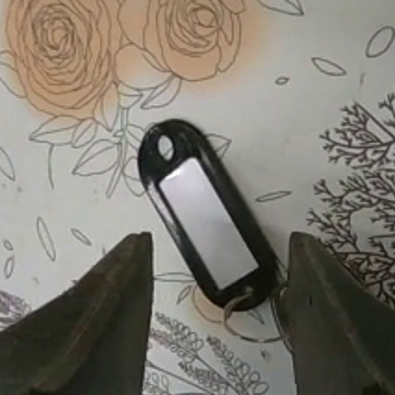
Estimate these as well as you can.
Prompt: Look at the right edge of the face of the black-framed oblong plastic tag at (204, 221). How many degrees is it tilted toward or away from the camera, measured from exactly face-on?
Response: 36 degrees toward the camera

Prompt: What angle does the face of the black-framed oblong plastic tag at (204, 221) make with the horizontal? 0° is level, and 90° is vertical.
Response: 2 degrees

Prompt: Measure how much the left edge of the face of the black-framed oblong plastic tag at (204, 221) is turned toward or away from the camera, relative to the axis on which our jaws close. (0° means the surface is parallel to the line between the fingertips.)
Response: 33 degrees away from the camera

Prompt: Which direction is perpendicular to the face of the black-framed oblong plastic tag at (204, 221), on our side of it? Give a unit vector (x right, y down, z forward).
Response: (-0.58, 0.23, -0.78)

